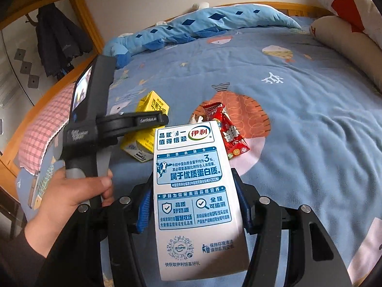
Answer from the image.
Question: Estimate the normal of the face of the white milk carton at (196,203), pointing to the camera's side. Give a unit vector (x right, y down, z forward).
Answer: x=-0.09, y=-0.56, z=-0.82

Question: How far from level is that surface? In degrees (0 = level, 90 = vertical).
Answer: 14 degrees

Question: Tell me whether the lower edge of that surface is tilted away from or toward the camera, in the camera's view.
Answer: toward

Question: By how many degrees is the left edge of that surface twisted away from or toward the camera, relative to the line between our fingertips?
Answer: away by 5 degrees

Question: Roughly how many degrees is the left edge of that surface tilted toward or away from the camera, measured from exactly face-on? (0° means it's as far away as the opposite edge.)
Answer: away by 3 degrees

